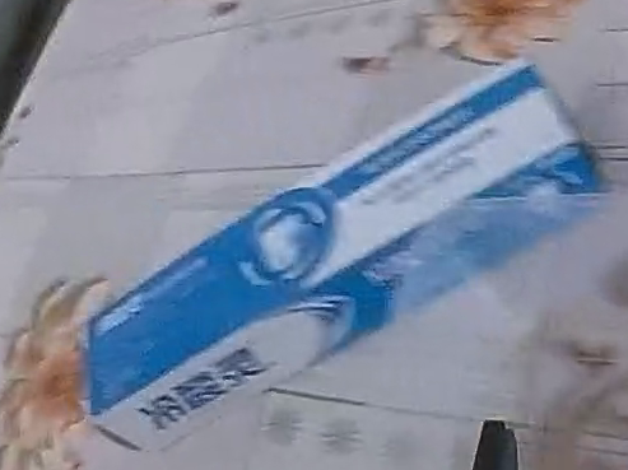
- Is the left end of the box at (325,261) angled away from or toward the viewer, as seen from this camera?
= away
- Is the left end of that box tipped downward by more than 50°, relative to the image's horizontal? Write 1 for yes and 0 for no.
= 0
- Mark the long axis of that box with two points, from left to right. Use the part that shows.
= (84,403) and (574,127)
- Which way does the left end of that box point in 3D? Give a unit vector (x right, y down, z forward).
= x=-0.83, y=0.47, z=0.31
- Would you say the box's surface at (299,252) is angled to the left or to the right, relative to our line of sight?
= left
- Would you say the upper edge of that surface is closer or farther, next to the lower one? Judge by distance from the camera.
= farther
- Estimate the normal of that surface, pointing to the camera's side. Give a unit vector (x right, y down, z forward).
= x=-0.54, y=-0.49, z=-0.69
